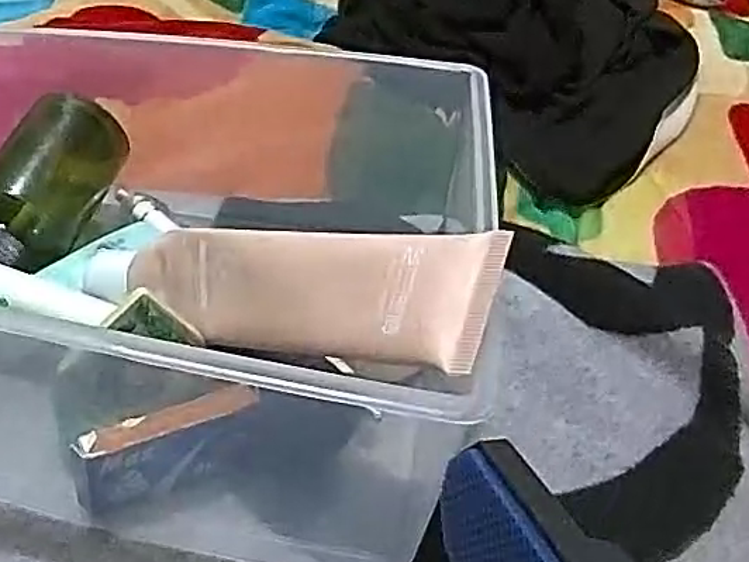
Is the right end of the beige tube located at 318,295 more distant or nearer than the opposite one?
nearer

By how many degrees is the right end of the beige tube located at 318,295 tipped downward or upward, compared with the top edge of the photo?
down by 5°

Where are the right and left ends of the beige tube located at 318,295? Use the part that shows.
505,310 and 130,278

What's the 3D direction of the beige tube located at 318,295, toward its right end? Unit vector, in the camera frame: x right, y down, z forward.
(0.78, 0.05, -0.62)

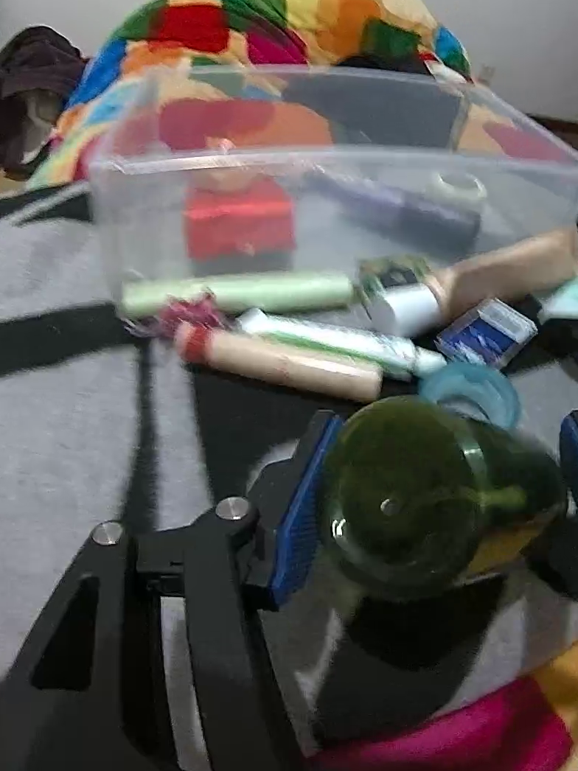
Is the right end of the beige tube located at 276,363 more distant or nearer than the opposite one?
nearer

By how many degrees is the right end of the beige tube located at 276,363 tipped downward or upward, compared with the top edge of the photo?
down by 14°

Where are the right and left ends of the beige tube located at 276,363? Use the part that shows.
380,386 and 174,336

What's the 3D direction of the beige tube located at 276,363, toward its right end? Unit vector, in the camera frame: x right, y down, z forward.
(0.96, 0.21, -0.18)

